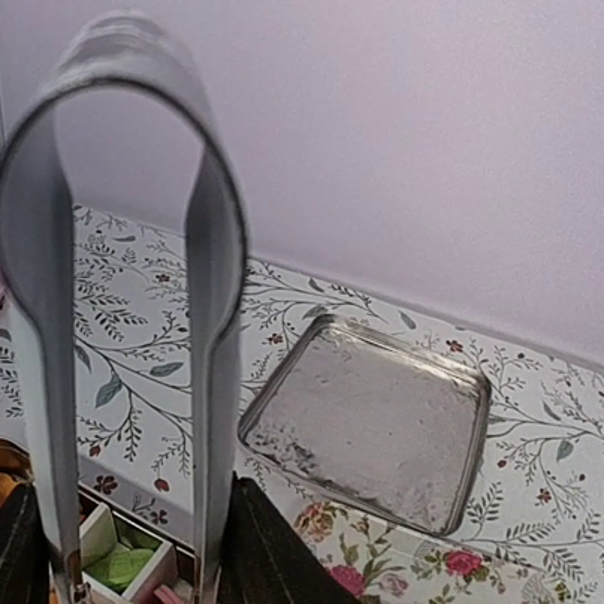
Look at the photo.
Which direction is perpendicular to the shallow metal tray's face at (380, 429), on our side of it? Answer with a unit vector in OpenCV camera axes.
[0.17, -0.79, -0.59]

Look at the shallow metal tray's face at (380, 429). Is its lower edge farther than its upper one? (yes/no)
no

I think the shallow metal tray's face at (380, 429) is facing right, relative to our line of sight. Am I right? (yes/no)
yes

